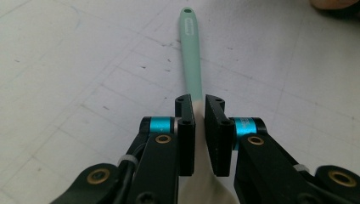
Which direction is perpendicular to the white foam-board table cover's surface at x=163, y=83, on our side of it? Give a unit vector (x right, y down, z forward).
[0.02, -0.51, -0.86]
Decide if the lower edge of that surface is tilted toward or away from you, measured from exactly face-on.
toward
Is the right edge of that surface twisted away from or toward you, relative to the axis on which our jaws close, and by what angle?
1 degree away
